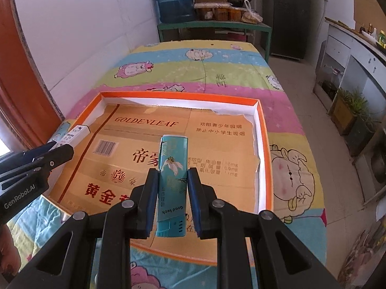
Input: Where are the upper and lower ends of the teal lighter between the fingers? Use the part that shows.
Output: (x=173, y=135) and (x=170, y=237)
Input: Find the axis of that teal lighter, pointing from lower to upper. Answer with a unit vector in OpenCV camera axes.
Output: x=-0.03, y=-0.93, z=0.37
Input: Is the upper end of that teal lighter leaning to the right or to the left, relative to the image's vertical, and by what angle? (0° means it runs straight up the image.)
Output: 1 deg right.
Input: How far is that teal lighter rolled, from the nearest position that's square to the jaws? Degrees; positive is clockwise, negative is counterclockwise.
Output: 2
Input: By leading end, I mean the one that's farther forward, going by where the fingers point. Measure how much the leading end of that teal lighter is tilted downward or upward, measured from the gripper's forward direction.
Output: 49 deg up.
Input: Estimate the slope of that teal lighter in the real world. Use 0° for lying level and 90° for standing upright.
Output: 17 deg.
